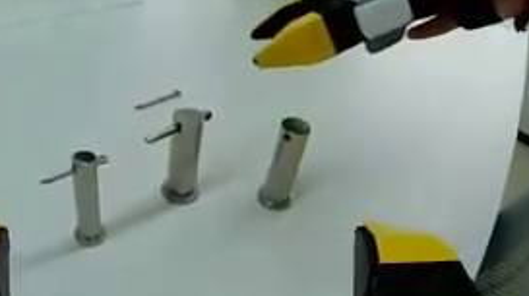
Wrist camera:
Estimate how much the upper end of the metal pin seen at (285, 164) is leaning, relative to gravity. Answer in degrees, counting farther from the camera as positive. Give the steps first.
Ends: upper (298, 118); lower (270, 209)
Axis, lower to upper (right, down, forward): x=0.20, y=-0.80, z=-0.57
Up: x=0.20, y=-0.79, z=-0.57
Result: 1
